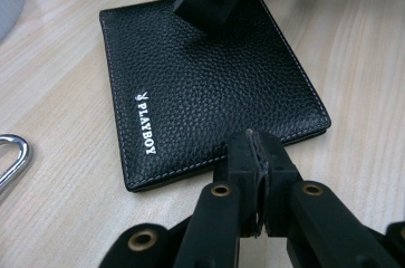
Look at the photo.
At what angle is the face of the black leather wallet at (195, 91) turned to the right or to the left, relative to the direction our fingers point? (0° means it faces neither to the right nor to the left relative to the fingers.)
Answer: 0°
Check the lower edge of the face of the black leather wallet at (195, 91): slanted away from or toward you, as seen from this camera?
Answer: toward
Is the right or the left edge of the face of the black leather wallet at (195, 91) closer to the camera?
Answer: right
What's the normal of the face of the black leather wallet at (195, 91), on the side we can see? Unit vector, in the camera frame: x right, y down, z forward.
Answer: x=-0.10, y=-0.44, z=-0.89
